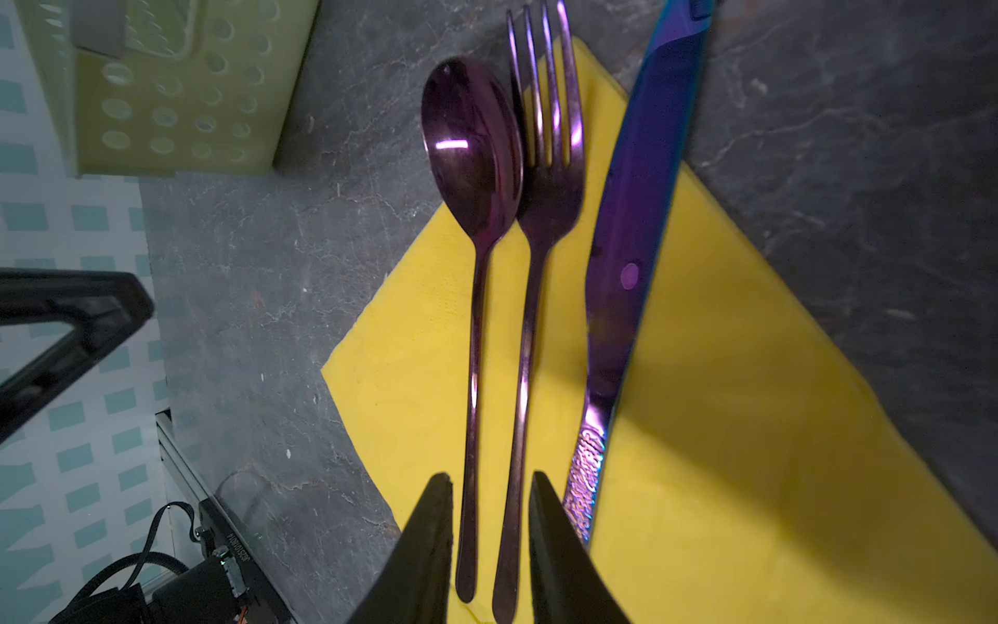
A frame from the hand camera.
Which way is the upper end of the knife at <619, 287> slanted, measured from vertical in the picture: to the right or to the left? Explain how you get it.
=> Ends: upper <671, 0>; lower <573, 540>
Result: to the right
